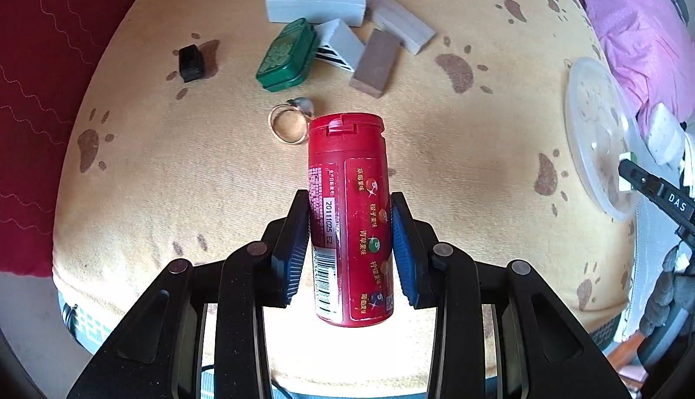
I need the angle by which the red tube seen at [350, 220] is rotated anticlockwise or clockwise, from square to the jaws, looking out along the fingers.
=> 3 degrees anticlockwise
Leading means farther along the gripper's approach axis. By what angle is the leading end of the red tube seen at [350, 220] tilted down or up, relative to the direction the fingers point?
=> 62 degrees up
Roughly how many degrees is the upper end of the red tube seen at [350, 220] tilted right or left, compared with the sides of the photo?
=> 3 degrees left
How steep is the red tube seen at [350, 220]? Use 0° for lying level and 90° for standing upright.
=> 7 degrees
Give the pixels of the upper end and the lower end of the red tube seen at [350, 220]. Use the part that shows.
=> [344, 113] and [355, 326]
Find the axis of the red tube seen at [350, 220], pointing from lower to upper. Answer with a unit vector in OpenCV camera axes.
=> x=-0.05, y=-1.00, z=-0.04
